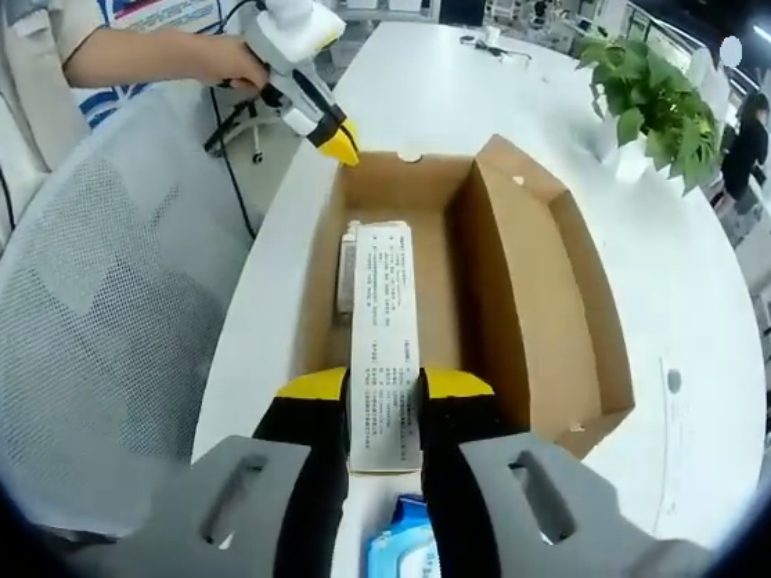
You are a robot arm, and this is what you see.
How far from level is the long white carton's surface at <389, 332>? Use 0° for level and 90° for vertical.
4 deg

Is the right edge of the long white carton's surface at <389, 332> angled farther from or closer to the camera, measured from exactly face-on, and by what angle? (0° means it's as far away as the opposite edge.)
1 deg closer

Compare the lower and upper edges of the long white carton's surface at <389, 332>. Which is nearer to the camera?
lower

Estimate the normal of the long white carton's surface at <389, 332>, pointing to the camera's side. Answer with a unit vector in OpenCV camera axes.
(-0.02, -0.50, -0.87)

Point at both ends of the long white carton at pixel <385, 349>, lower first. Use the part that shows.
<382, 474> and <387, 221>

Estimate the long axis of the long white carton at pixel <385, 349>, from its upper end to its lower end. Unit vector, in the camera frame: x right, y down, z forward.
(-0.02, 0.86, -0.51)

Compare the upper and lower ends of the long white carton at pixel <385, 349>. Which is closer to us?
lower

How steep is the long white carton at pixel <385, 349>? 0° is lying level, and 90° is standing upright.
3 deg

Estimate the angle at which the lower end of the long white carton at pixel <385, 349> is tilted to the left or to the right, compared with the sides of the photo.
1 deg left

